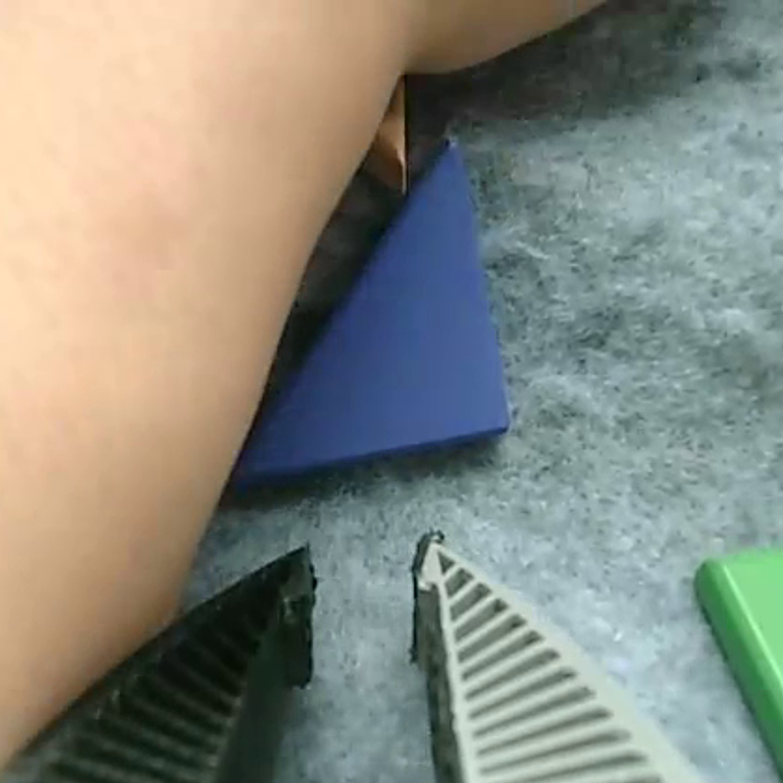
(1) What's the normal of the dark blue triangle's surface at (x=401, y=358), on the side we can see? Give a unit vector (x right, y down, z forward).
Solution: x=0.00, y=-0.25, z=-0.97
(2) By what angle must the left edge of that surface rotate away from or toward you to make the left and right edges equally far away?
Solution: Turn it away from me by 1 degree.
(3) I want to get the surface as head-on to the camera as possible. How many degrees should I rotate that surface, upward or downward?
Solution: Turn it down by 17 degrees.
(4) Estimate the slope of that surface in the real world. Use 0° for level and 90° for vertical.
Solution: 2 degrees.
